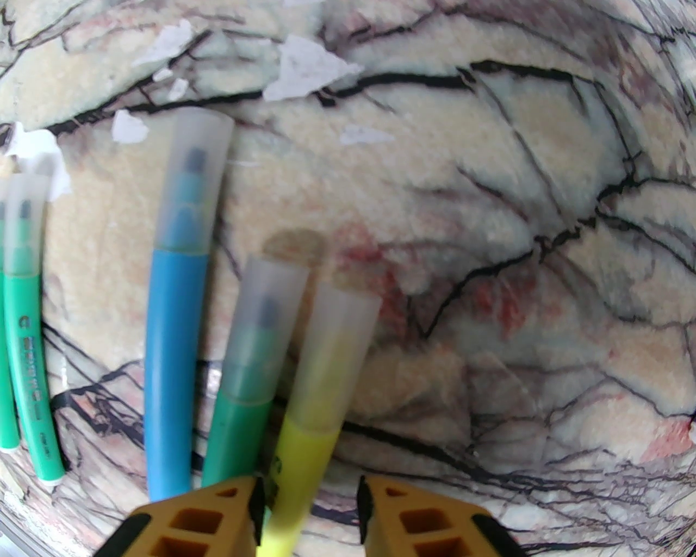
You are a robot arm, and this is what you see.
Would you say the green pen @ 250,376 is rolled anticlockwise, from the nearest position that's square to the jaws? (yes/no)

no

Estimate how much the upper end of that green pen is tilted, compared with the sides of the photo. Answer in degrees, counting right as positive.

13

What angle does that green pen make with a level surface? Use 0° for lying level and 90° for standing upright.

6 degrees

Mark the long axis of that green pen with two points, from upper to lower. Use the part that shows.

279,257 and 224,492

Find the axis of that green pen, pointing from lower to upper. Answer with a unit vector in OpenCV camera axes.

[0.26, -0.96, -0.04]

